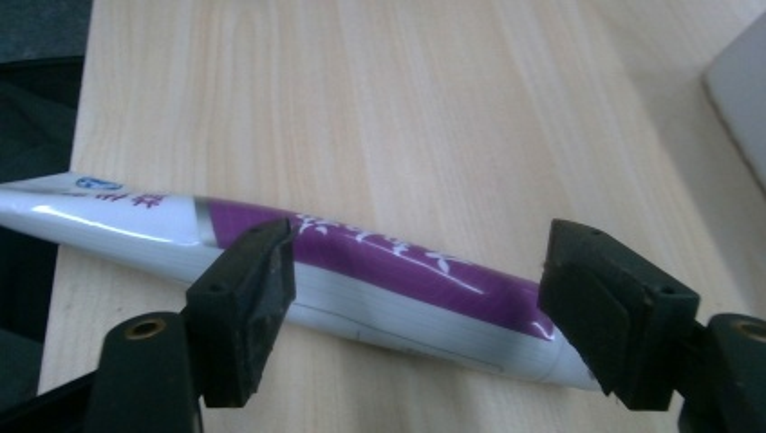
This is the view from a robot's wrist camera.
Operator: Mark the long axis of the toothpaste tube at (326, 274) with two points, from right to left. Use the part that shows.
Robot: (604, 355) and (4, 178)
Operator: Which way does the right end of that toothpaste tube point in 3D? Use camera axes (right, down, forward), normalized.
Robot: (0.96, 0.28, -0.01)
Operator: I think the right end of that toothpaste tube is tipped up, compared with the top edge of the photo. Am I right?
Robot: no
